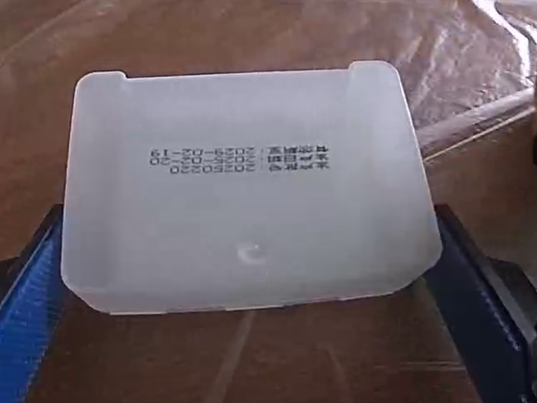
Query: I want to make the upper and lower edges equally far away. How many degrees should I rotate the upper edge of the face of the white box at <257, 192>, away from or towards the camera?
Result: Turn it towards the camera by 20 degrees
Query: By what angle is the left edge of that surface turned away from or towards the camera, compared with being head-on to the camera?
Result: Towards the camera by 3 degrees
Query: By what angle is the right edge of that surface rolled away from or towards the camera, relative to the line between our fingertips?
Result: Away from the camera by 1 degree
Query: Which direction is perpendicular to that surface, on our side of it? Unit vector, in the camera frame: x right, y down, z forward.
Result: (0.07, -0.32, -0.95)
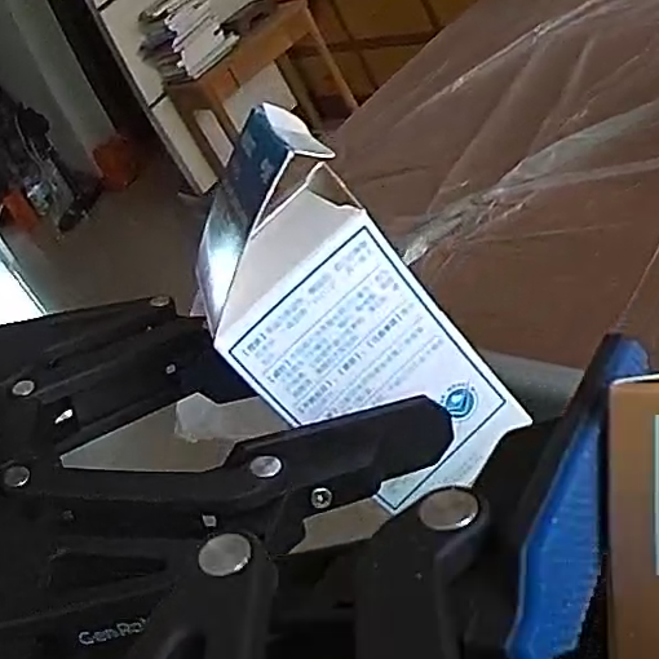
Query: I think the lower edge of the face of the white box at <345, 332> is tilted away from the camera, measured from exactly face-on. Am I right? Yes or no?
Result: Yes
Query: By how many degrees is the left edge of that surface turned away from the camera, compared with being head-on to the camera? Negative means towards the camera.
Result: -16
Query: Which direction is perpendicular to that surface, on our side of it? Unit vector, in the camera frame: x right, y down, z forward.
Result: (0.24, 0.38, -0.89)
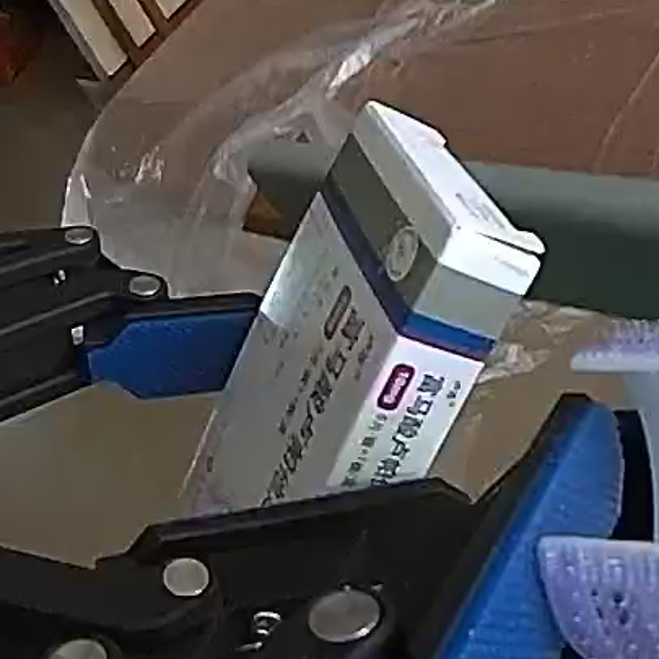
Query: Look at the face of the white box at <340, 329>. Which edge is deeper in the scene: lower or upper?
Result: The upper edge
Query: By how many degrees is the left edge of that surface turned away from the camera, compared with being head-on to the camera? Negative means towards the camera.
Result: 62
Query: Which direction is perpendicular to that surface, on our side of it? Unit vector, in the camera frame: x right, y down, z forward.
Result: (-0.86, -0.23, -0.45)
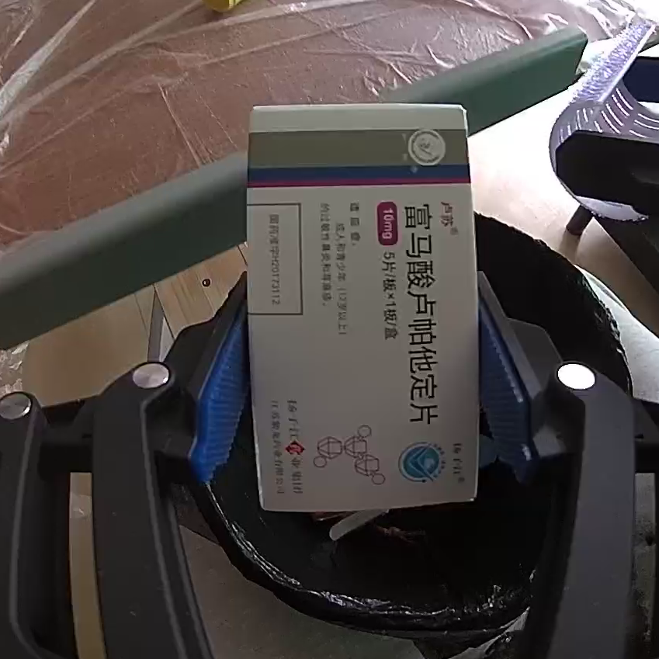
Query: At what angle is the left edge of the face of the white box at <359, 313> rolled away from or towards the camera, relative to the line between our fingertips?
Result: Towards the camera by 3 degrees
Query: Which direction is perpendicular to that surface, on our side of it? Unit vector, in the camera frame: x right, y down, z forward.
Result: (0.00, 0.13, -0.99)
